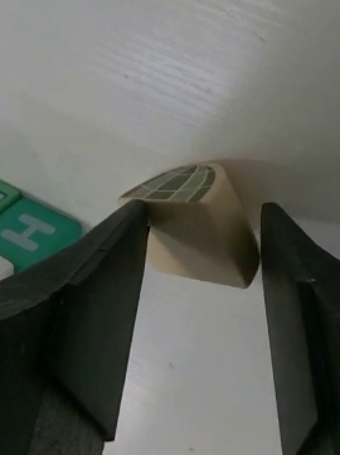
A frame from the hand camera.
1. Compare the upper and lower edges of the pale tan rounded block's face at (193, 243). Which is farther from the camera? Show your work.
Normal (right, down, forward): x=-0.53, y=0.63, z=-0.57
Result: The lower edge.
